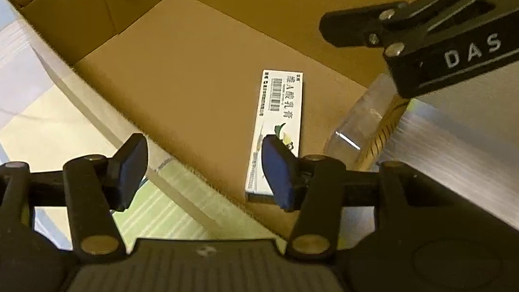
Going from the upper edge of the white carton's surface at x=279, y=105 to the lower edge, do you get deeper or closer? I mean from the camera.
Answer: closer
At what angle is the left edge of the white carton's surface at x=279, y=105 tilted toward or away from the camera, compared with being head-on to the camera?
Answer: 4° toward
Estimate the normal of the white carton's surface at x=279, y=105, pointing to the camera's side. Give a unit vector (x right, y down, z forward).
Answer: x=0.02, y=-0.49, z=-0.87
